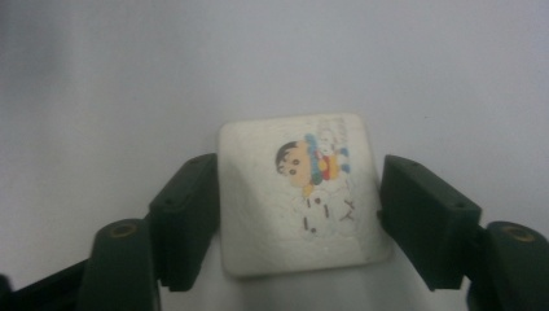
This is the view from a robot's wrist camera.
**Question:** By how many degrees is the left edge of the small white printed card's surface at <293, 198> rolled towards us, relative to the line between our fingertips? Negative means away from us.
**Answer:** 0

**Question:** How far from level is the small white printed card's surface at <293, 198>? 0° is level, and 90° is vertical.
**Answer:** 3 degrees

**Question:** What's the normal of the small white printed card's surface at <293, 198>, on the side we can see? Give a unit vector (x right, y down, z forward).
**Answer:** [0.01, -0.28, -0.96]

